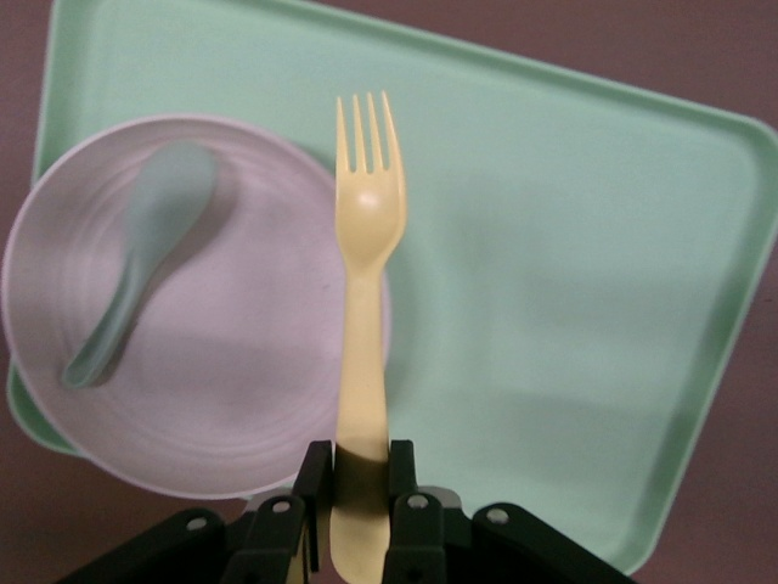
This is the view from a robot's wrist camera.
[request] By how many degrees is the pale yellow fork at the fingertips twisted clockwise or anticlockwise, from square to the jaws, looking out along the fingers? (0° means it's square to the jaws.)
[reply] Clockwise by 2°.
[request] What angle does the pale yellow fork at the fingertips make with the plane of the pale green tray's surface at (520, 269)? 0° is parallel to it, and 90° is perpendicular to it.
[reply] 13°.
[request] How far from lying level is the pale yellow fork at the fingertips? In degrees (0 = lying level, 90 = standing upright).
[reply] 12°.
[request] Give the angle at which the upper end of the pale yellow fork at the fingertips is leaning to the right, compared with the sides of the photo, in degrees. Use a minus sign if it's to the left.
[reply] 1
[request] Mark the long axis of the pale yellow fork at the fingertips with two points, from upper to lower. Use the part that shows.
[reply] (370, 92) and (360, 583)
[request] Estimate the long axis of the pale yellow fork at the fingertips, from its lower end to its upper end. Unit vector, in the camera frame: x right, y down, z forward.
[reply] [0.02, -1.00, 0.06]
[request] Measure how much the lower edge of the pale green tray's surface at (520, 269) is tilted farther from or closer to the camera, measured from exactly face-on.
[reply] Farther by 7°.
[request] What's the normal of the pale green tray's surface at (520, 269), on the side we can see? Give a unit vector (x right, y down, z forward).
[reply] [-0.04, 0.16, -0.99]
